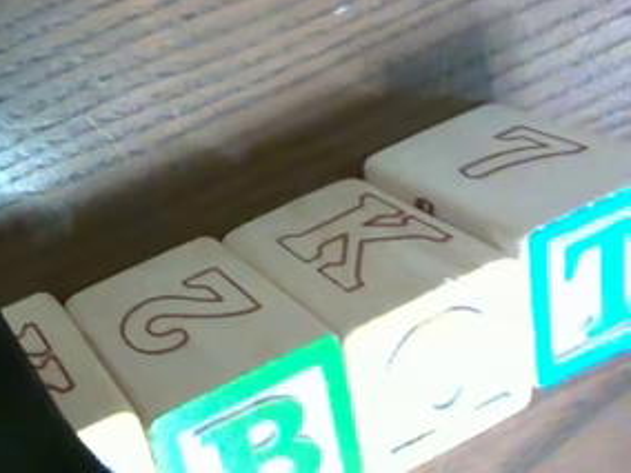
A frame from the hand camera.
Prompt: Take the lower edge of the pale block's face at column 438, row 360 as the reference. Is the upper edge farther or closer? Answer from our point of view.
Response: closer

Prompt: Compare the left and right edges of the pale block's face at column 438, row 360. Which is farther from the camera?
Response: right

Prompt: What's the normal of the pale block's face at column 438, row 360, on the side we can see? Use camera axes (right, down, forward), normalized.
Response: (0.62, 0.43, -0.65)

